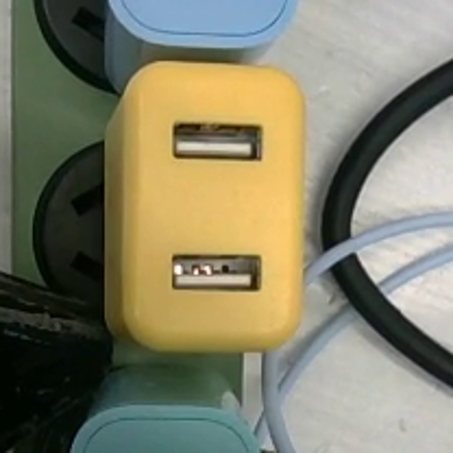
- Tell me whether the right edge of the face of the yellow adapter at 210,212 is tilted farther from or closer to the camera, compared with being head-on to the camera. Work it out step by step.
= Normal (right, down, forward): x=0.18, y=-0.09, z=-0.98
Result: farther
